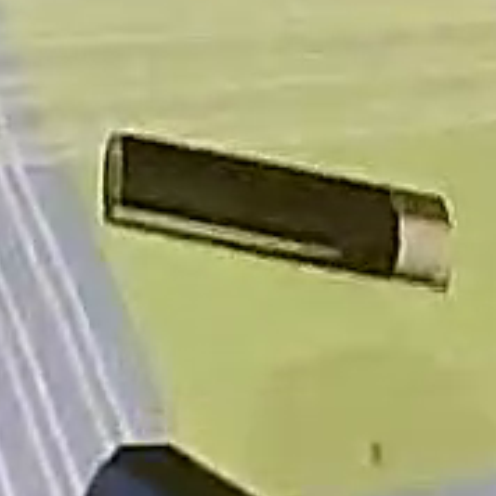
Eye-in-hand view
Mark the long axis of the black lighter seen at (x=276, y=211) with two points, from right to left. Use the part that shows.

(x=454, y=250) and (x=98, y=171)

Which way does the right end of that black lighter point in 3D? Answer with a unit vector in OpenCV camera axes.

(0.95, 0.21, 0.24)

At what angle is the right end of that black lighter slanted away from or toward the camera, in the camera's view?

Away by 14 degrees

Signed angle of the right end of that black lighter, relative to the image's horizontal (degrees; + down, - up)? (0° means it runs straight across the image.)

13

